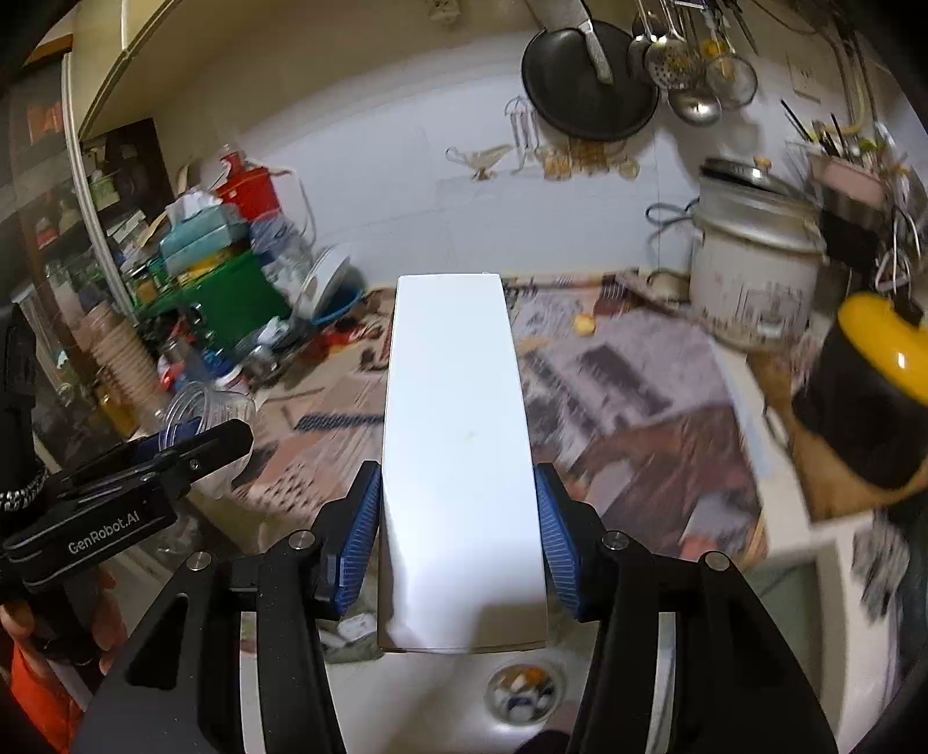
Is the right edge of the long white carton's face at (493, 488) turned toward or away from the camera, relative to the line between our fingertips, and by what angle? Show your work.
Normal (right, down, forward): [-0.02, -0.53, -0.85]
Line between the fingertips: [1.00, 0.00, 0.03]
Result: 3 degrees toward the camera.
